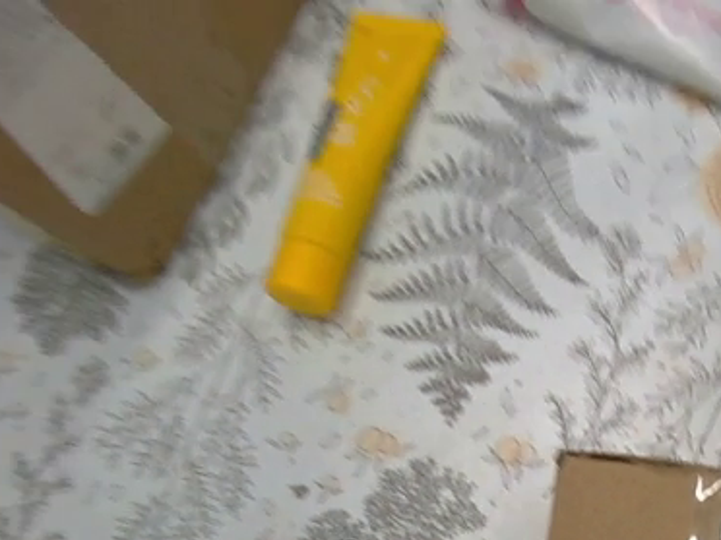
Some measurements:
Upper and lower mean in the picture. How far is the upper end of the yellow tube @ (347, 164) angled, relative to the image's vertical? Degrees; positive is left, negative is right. -19
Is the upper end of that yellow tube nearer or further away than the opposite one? Further away
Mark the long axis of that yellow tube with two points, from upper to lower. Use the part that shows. (403, 3) and (297, 312)
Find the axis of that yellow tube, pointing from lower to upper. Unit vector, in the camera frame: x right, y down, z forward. [0.30, -0.86, 0.42]
